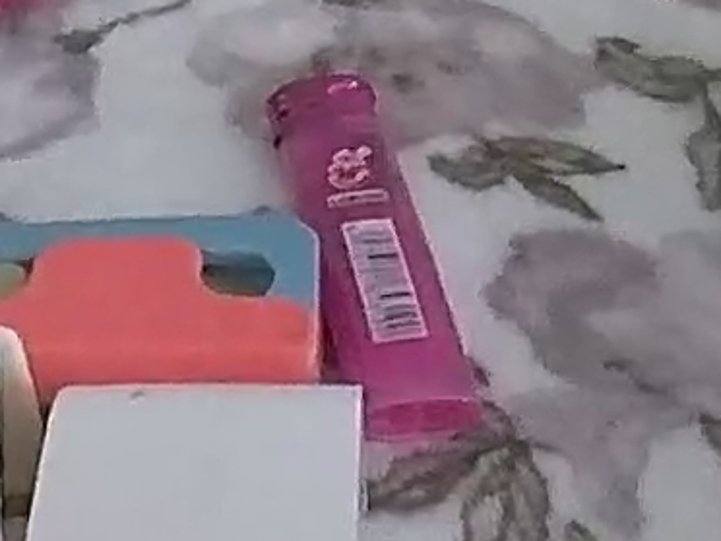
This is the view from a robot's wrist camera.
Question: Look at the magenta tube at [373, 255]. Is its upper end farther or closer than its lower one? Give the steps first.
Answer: Ends: upper [315, 75]; lower [423, 439]
Axis, lower to upper (right, down, forward): (-0.18, -0.72, 0.67)
Result: Farther

